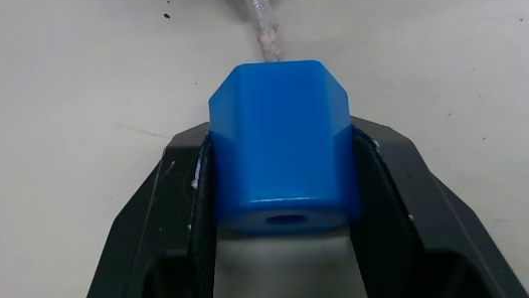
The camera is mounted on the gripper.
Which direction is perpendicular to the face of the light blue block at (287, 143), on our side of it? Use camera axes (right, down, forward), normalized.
(0.08, -0.30, -0.95)

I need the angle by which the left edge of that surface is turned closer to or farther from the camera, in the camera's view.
closer to the camera by 8°

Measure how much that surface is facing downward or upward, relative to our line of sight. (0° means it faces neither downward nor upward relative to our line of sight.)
upward by 18°

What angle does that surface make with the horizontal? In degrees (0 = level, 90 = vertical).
6°

